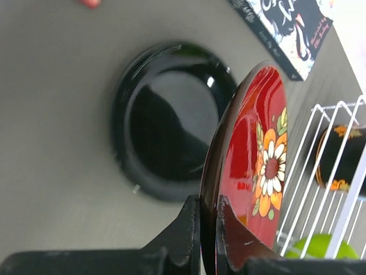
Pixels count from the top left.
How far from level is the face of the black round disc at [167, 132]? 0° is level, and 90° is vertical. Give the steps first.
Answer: Normal (right, down, forward): (0.60, 0.08, -0.80)
Up: (0.56, 0.10, -0.82)
Result: 3 deg.
